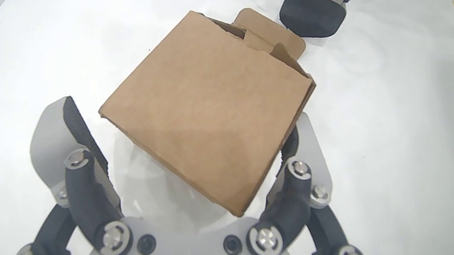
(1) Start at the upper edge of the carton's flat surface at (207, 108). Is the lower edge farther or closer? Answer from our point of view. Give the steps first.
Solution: Normal (right, down, forward): (0.18, -0.25, -0.95)
Result: closer
